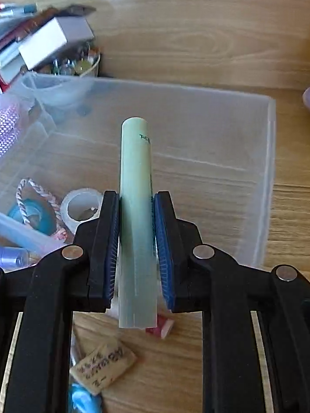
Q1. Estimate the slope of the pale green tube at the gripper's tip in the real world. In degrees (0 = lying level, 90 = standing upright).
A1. 5°

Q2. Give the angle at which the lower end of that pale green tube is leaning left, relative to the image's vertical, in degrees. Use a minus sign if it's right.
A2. 0

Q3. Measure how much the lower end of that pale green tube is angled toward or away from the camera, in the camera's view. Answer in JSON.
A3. {"direction": "toward", "degrees": 28}

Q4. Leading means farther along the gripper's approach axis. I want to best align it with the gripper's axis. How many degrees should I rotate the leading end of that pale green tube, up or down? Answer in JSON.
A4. {"turn": "down", "degrees": 32}

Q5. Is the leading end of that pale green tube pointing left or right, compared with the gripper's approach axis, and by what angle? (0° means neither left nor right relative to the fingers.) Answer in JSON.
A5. {"direction": "none", "degrees": 0}

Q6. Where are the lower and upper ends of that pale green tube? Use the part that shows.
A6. <138, 329> and <136, 117>

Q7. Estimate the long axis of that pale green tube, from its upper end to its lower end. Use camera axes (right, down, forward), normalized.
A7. x=0.04, y=0.88, z=-0.47

